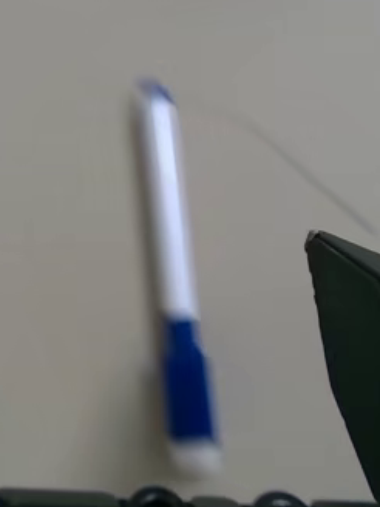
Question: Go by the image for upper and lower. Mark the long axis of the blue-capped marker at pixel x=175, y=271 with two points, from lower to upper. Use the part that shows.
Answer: x=195, y=475 and x=155, y=79

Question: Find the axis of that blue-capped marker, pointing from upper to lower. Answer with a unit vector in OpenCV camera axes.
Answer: [0.10, 0.98, -0.15]

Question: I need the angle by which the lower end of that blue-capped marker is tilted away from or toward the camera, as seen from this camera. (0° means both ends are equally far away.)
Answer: 8° toward.

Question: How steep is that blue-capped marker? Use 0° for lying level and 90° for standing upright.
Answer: 0°.

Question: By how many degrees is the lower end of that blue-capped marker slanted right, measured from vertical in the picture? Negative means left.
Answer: 6

